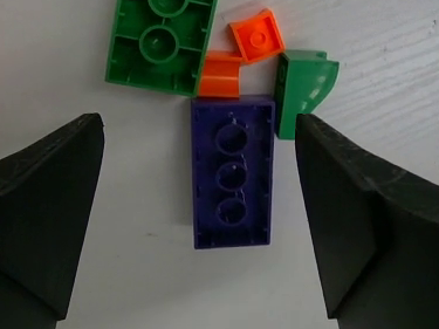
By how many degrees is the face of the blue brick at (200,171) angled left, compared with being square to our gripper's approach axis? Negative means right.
-10
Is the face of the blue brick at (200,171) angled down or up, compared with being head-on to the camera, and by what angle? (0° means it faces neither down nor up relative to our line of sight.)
Down by 29 deg.
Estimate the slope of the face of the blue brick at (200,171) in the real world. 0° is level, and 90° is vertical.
4 deg.
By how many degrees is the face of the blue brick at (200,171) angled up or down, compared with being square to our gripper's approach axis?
Up by 33 deg.
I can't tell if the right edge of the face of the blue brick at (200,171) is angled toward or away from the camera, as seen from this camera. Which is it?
Away from the camera.
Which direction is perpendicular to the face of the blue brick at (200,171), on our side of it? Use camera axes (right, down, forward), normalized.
[0.16, 0.47, -0.87]
